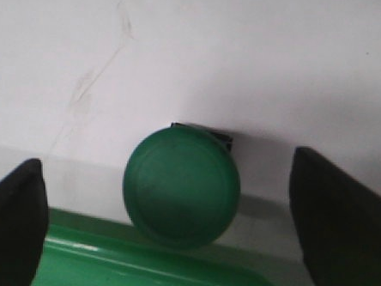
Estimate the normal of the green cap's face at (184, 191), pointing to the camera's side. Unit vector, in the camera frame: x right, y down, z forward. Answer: [-0.07, -0.02, -1.00]
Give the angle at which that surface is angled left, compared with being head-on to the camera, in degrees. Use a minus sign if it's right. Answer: 5
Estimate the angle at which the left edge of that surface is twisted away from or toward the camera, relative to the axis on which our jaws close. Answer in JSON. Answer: {"direction": "away", "degrees": 6}
